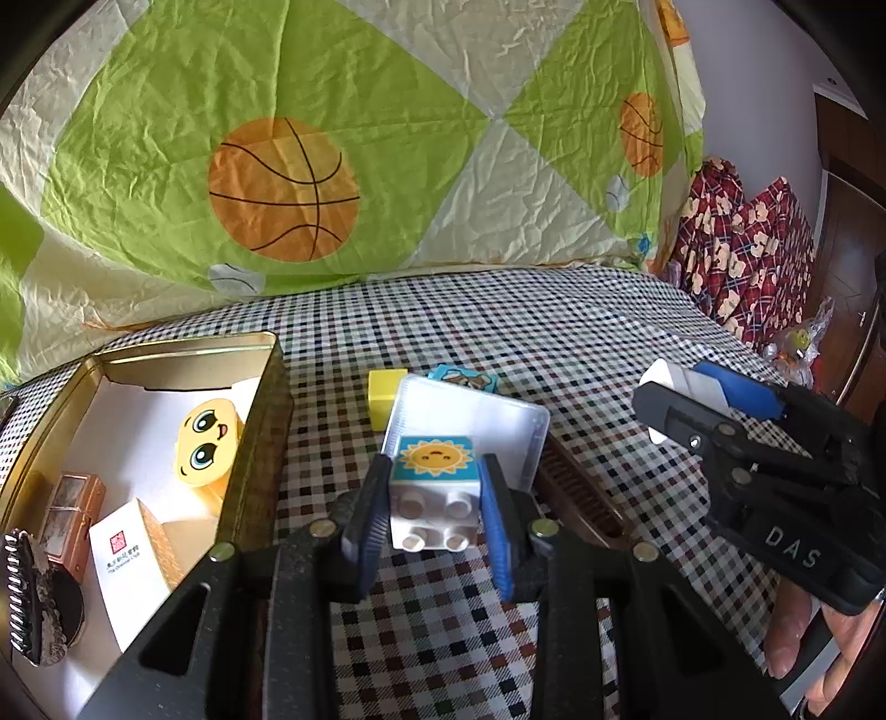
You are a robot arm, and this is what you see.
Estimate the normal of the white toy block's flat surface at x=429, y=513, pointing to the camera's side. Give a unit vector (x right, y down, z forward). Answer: x=0.03, y=0.15, z=-0.99
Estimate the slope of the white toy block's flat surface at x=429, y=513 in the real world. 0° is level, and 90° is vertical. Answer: 64°
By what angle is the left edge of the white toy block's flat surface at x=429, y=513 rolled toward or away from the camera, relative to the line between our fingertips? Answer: 1° away
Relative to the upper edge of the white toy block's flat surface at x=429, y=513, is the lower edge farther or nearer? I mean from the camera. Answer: farther
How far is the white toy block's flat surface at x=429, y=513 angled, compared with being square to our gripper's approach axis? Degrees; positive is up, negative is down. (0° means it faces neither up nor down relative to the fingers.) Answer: 4
